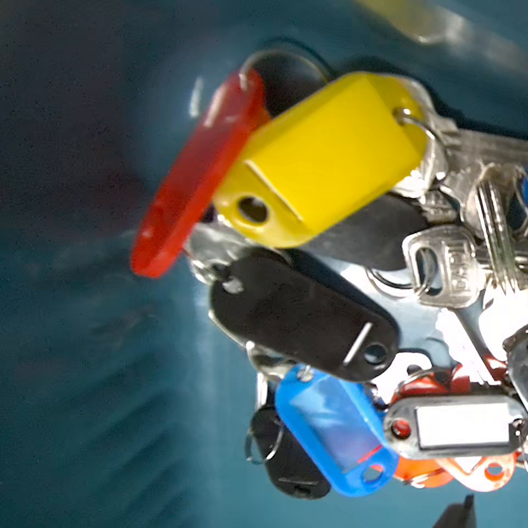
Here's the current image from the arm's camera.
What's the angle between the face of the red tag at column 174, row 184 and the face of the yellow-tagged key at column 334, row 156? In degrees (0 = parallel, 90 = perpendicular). 49°
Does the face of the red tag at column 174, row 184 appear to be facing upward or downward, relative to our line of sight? Up
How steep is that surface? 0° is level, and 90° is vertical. 48°
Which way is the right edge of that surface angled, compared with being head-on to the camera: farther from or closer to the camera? Closer
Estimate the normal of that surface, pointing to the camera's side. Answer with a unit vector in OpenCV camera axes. x=-0.84, y=-0.25, z=-0.49
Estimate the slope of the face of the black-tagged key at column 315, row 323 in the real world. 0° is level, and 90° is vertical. 22°
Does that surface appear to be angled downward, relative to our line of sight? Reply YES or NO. YES
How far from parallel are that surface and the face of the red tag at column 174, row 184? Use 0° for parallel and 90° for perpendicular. 53°
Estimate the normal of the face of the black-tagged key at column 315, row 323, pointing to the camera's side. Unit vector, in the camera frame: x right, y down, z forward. x=-0.19, y=0.13, z=-0.97
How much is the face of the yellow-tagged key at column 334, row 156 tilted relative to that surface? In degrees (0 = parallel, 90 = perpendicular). 11°
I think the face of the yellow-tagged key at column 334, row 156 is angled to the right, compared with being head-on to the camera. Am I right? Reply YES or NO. NO
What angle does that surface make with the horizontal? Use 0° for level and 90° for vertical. 11°
